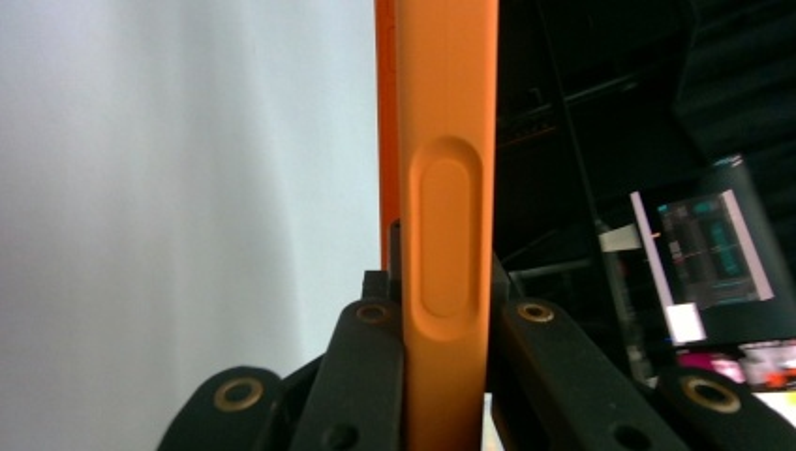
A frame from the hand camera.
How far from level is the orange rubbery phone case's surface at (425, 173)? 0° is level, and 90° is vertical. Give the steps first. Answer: Normal (right, down, forward): (-0.02, 0.25, -0.97)
Up: (0.86, -0.24, -0.45)
Result: 69°
